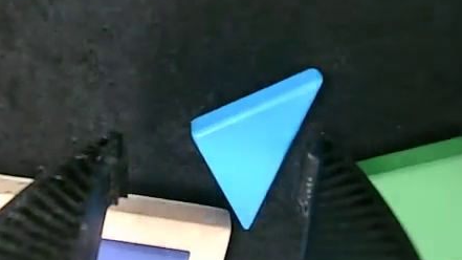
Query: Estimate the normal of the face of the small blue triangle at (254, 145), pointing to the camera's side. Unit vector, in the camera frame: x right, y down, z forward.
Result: (0.07, 0.52, -0.85)
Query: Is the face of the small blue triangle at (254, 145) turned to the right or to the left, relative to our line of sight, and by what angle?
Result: to the right by 7 degrees
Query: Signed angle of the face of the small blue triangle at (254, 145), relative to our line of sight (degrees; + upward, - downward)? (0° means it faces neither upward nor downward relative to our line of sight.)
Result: -34
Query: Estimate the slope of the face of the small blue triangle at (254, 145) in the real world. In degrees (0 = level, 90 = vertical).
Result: 2 degrees
